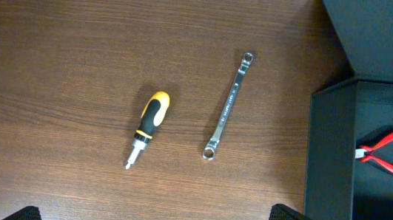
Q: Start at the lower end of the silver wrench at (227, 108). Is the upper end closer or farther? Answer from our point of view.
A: farther
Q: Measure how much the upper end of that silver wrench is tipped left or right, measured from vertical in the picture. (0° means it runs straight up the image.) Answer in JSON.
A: {"direction": "right", "degrees": 22}
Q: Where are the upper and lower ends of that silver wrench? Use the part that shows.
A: (249, 52) and (207, 159)
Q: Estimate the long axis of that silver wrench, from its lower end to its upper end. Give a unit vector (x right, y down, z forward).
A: x=0.36, y=-0.90, z=0.23
